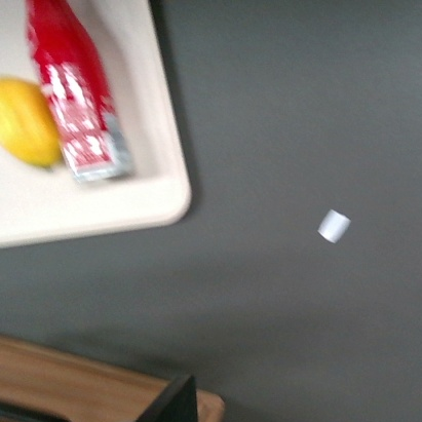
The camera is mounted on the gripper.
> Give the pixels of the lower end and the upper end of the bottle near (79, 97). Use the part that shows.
(105, 178) and (47, 0)
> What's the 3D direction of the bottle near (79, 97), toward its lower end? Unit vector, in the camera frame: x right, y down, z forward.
[0.23, 0.97, 0.11]
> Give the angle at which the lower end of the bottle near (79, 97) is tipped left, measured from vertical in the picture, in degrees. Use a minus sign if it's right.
-18
